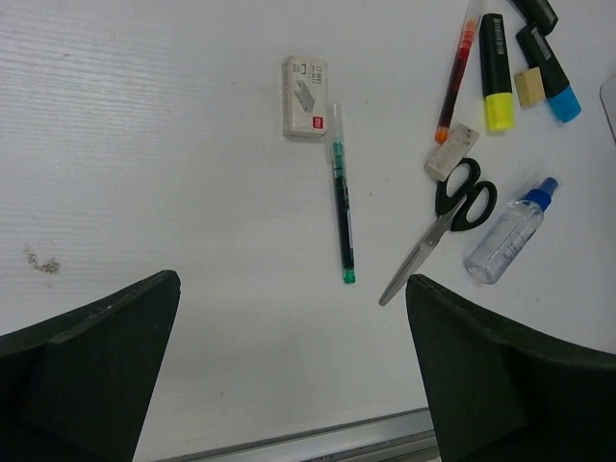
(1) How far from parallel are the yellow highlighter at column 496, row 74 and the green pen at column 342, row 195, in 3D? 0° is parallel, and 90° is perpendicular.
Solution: 4°
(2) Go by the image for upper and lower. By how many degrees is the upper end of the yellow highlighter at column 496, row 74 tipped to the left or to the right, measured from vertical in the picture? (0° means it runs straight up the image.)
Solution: left by 8°
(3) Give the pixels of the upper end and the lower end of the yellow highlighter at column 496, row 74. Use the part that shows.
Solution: column 488, row 13 and column 504, row 130
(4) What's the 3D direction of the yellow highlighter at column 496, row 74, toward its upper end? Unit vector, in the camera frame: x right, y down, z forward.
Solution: [-0.17, -0.98, -0.07]
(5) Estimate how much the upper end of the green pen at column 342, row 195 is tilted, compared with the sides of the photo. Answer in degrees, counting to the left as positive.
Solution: 5
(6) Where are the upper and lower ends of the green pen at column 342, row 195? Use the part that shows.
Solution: column 333, row 104 and column 350, row 283
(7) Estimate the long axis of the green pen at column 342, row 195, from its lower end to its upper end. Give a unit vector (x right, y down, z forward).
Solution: [-0.10, -0.99, -0.07]
